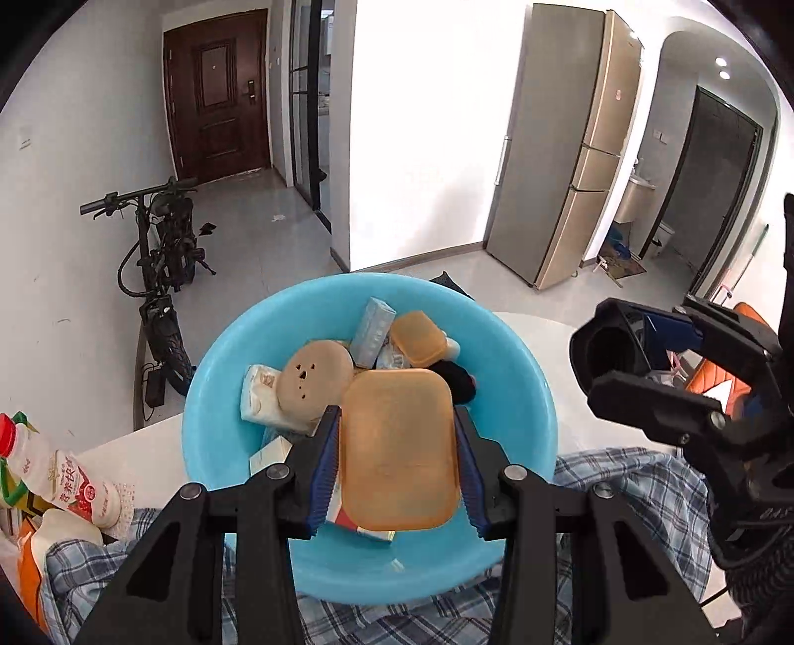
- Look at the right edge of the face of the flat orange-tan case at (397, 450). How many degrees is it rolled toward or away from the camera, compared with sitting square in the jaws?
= 3° away from the camera
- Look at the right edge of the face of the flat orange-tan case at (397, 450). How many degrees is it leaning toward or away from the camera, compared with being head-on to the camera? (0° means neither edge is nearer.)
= 4° away from the camera
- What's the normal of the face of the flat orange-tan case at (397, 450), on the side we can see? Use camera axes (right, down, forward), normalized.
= [0.07, -0.48, -0.87]
